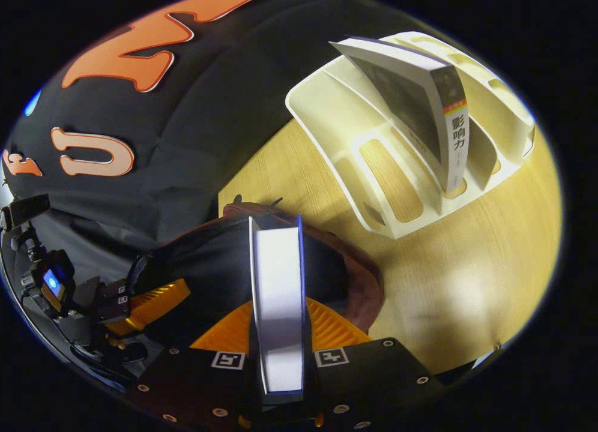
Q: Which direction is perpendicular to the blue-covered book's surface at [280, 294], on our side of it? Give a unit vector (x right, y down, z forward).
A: (0.09, -0.28, -0.95)
